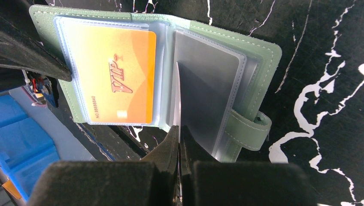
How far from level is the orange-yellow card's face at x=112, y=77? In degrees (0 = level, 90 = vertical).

40°

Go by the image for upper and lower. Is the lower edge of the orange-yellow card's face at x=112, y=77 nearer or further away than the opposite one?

Further away

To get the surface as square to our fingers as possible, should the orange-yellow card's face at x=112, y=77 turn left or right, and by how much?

Turn it 3° left

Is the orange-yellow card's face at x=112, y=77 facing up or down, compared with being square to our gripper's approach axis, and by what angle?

15° up

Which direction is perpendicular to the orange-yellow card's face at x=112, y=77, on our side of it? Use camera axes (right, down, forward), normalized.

(0.07, 0.57, -0.82)

